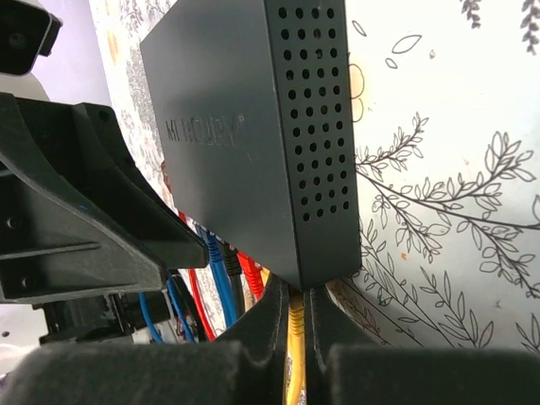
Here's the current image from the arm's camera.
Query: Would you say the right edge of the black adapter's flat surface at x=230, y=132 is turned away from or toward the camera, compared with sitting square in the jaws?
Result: Toward
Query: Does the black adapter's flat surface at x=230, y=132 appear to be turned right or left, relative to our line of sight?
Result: Left
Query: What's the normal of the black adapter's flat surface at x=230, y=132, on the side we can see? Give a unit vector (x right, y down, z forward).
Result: [-0.87, 0.24, -0.43]
